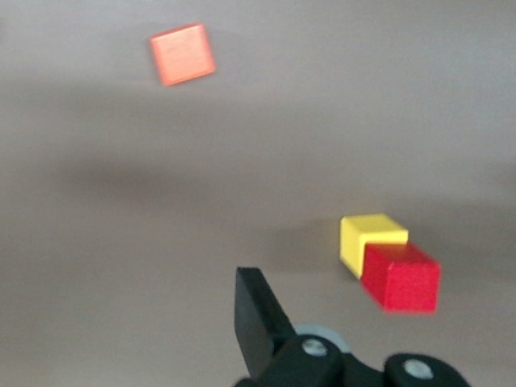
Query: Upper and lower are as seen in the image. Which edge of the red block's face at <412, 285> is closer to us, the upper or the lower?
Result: upper
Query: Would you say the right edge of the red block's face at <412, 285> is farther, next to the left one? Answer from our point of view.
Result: yes
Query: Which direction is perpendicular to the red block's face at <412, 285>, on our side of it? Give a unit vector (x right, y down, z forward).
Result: x=0.16, y=0.32, z=-0.93
